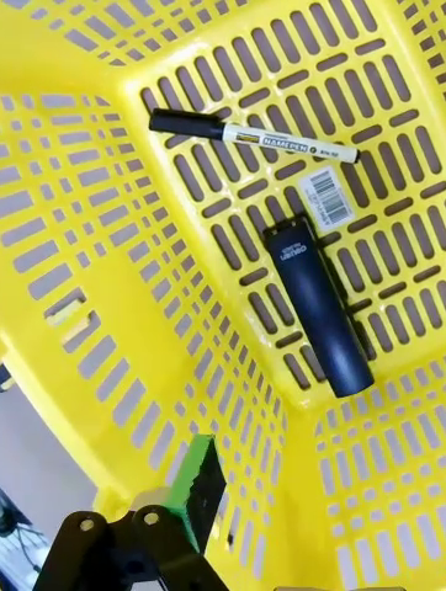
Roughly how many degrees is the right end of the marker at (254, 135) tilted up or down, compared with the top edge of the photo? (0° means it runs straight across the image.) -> Down by 11°.
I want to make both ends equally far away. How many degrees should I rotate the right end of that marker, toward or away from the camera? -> Turn it away from the camera by 5°.
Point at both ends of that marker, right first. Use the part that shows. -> (358, 158) and (150, 119)
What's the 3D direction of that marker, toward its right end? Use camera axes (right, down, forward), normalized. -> x=0.98, y=0.18, z=-0.08
